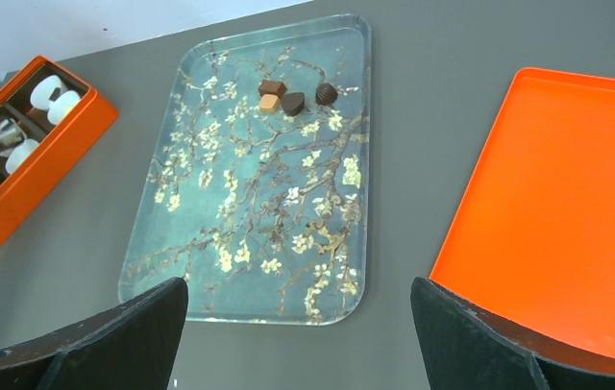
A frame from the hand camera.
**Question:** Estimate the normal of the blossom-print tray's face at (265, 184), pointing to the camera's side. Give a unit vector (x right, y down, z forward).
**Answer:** [-0.28, -0.47, -0.84]

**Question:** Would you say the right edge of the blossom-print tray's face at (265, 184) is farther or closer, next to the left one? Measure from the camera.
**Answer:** Closer.

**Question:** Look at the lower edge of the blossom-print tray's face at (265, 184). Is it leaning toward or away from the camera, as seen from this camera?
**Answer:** Toward.

